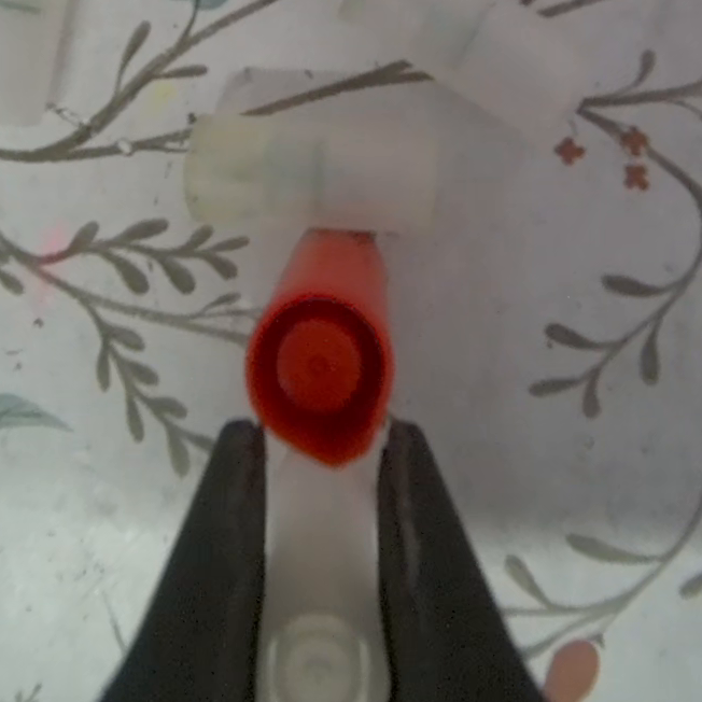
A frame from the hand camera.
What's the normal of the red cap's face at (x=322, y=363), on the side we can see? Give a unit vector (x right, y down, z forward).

(-0.06, 0.36, -0.93)

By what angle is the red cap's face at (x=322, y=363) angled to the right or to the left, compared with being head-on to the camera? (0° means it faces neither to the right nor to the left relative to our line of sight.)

6 degrees left

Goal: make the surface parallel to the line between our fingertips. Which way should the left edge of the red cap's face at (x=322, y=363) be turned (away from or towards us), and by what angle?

turn it 6 degrees towards us

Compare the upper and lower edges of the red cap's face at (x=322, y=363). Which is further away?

lower

